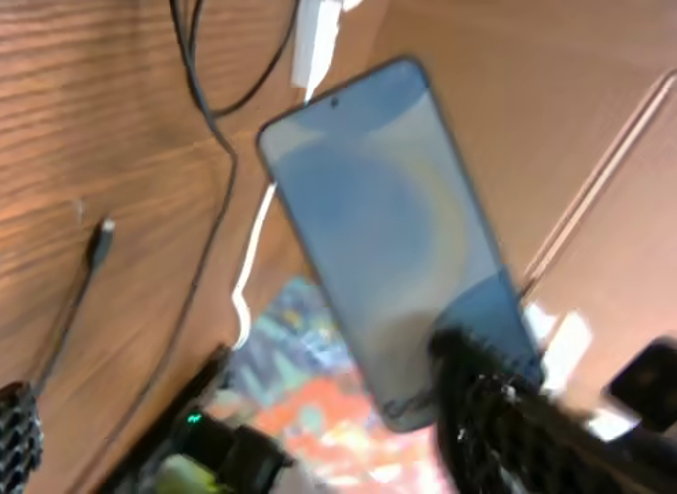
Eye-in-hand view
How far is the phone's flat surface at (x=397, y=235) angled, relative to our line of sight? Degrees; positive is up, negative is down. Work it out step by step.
Normal (right, down, forward): [0.09, 0.18, -0.98]
Result: -9

